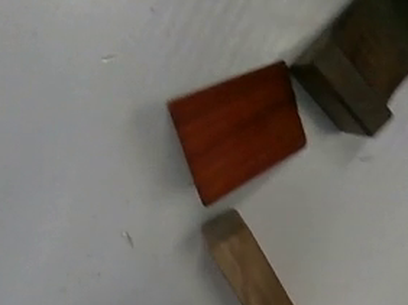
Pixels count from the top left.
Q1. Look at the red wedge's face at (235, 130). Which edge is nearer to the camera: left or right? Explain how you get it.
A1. Normal (right, down, forward): (0.71, -0.16, -0.68)
Result: The left edge

